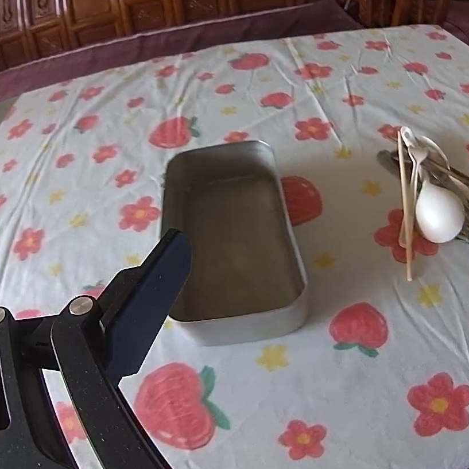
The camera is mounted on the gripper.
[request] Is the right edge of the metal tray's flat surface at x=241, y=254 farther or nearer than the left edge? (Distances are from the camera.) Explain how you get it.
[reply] Normal (right, down, forward): x=-0.18, y=-0.59, z=-0.78
Result: Nearer.
